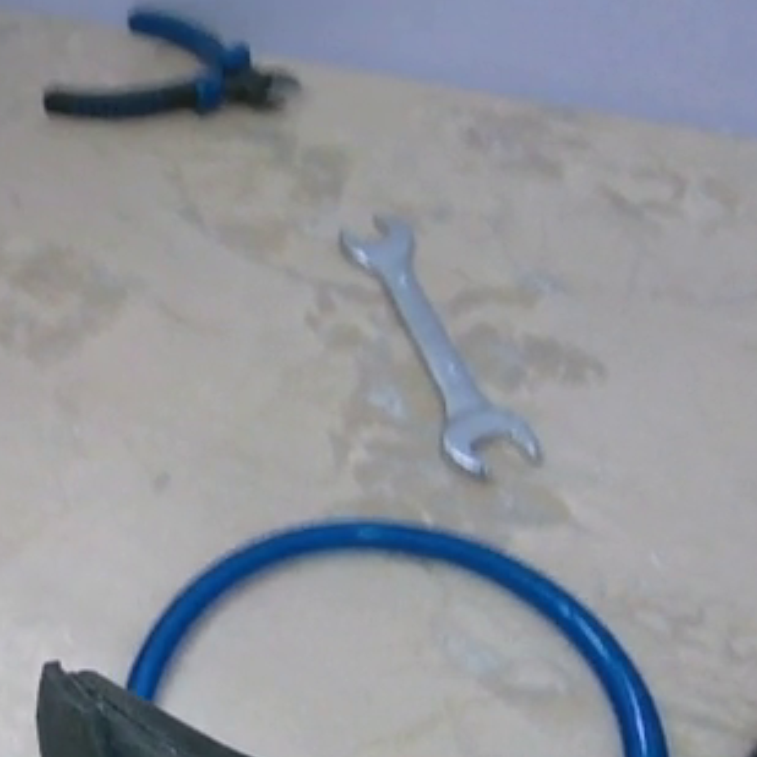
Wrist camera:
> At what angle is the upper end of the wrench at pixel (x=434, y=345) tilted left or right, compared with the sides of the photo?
27 degrees left
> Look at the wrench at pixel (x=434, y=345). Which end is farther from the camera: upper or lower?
upper
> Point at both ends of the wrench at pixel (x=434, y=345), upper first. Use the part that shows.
(x=368, y=219) and (x=501, y=475)
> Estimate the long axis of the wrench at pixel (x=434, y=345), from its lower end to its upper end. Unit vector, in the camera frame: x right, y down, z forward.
[-0.30, -0.71, 0.64]
